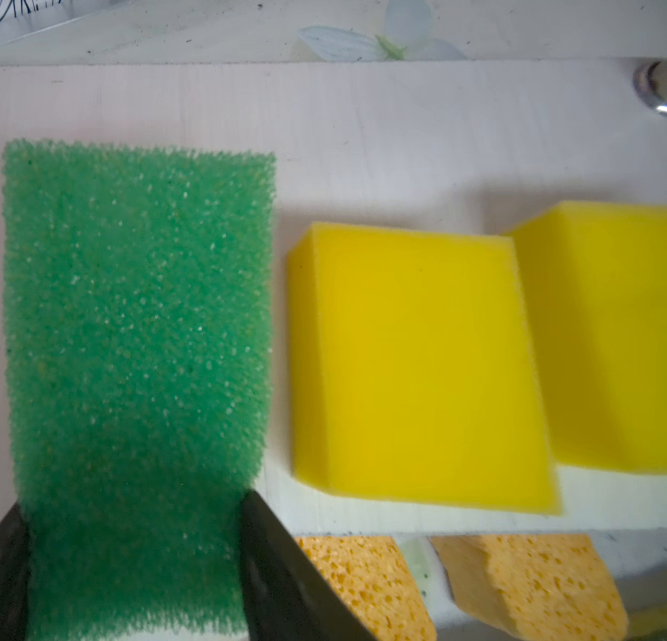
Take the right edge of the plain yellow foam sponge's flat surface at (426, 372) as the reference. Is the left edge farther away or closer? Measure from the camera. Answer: Closer
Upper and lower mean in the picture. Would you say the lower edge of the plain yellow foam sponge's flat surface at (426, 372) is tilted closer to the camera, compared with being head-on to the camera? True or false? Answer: True
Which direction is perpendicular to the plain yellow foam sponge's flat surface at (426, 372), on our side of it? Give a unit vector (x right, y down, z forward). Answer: [0.45, -0.24, -0.86]
